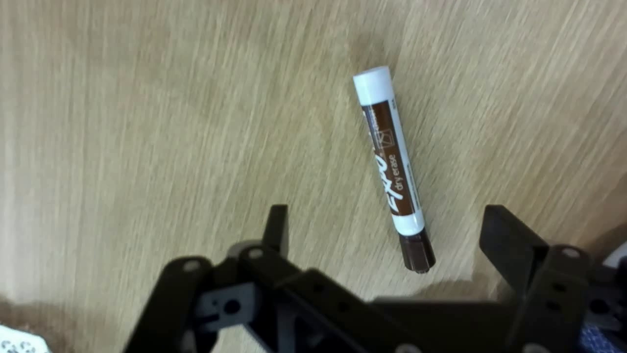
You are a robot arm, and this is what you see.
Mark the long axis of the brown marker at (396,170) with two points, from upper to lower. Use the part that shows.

(370,69) and (421,273)

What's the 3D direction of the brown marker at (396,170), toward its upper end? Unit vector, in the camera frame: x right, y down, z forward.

[-0.30, -0.91, -0.30]

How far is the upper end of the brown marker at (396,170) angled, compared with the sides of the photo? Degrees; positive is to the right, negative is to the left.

-14

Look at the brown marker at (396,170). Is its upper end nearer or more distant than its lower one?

Nearer.

